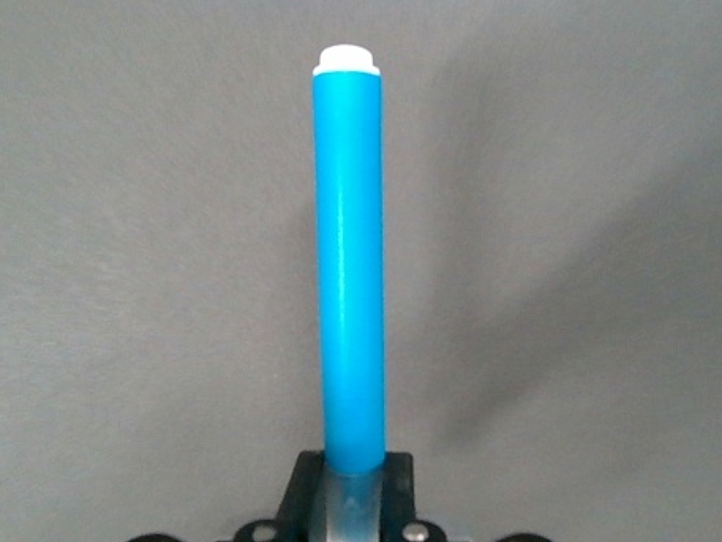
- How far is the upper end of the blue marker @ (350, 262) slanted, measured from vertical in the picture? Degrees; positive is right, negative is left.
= 0
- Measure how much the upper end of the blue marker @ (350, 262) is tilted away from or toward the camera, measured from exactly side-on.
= toward by 11 degrees
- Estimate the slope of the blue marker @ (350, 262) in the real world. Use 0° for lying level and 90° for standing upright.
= 3 degrees
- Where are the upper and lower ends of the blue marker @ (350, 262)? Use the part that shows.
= (349, 46) and (352, 473)
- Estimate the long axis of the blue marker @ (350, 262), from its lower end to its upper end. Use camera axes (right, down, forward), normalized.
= x=0.00, y=-0.98, z=-0.19
